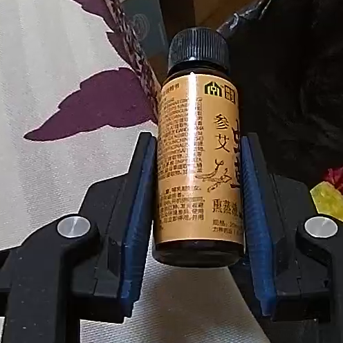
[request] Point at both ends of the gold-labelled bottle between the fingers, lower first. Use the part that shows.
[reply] (197,267) and (199,27)
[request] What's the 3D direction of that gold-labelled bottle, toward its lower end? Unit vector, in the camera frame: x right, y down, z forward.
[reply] (-0.04, 0.93, -0.36)
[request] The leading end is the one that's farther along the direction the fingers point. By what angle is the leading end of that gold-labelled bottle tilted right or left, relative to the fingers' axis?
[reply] 1° right.
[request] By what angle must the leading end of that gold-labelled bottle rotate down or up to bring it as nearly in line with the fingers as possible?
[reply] Turn it 36° down.
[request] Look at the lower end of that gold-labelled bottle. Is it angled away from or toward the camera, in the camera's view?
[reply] Toward the camera.
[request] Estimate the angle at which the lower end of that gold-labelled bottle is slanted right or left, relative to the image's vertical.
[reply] 0°.
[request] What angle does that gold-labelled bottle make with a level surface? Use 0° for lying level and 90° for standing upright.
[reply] 4°.
